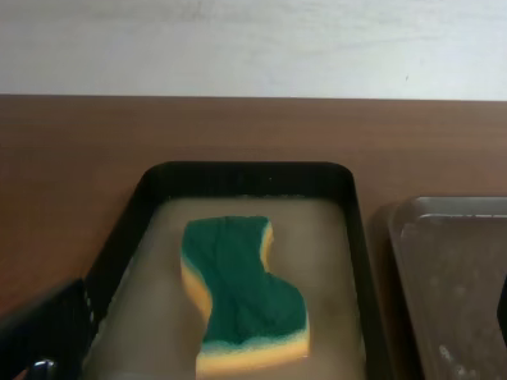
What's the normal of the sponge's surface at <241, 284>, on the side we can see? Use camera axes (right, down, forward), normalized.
[-0.04, -0.80, -0.60]
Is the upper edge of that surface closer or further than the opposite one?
Further.
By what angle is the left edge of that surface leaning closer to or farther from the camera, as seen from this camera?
Farther from the camera by 5 degrees.
